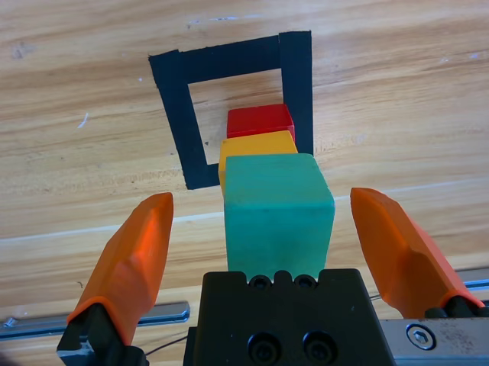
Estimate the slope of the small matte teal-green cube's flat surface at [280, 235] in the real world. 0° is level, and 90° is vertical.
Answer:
8 deg
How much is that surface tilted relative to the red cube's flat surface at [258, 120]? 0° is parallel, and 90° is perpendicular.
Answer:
81 deg
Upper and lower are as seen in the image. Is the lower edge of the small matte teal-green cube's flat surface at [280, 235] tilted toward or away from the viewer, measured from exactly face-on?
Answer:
away
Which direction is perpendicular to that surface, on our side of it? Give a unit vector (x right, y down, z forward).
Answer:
[0.04, 0.41, -0.91]
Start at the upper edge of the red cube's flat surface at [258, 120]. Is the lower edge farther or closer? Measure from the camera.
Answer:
closer
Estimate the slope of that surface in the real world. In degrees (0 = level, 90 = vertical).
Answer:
89 deg
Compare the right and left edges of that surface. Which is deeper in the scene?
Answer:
left
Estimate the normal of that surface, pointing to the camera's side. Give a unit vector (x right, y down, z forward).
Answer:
[-0.12, -0.82, -0.55]
